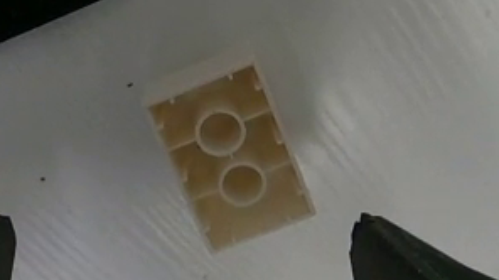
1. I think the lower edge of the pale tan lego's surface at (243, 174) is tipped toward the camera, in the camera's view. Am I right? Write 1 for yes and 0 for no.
0
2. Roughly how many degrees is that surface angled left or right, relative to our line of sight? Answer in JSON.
{"direction": "right", "degrees": 6}
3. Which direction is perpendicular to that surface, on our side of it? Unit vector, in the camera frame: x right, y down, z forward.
x=0.11, y=0.39, z=-0.92
